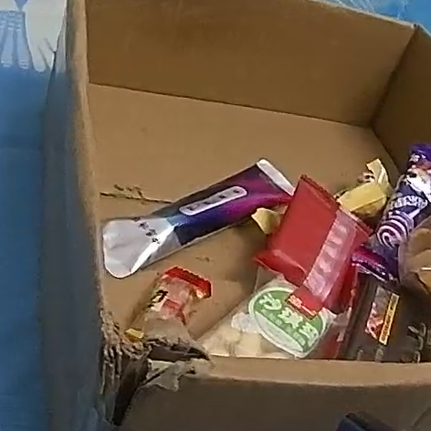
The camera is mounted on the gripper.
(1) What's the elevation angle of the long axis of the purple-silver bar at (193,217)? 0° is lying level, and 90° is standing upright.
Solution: 2 degrees
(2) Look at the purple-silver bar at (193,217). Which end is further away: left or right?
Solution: right
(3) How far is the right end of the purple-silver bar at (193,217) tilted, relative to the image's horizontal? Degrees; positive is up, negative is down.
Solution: 26
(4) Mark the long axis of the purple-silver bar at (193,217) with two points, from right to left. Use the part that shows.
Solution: (286,173) and (100,262)
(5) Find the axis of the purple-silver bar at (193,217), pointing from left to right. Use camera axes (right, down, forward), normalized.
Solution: [0.68, -0.33, 0.65]
